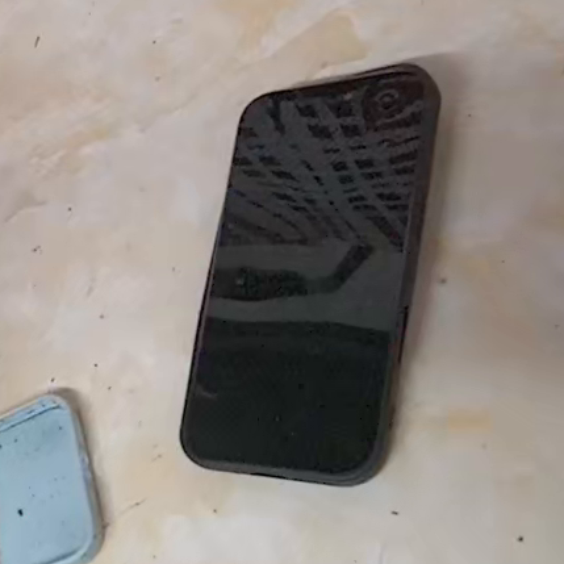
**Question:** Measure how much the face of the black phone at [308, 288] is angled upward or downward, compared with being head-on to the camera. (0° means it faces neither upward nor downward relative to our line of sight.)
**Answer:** 24 deg up

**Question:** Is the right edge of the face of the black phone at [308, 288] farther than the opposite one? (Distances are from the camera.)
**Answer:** No

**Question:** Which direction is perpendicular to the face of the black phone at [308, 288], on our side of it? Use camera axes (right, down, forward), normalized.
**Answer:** (-0.36, -0.39, -0.85)

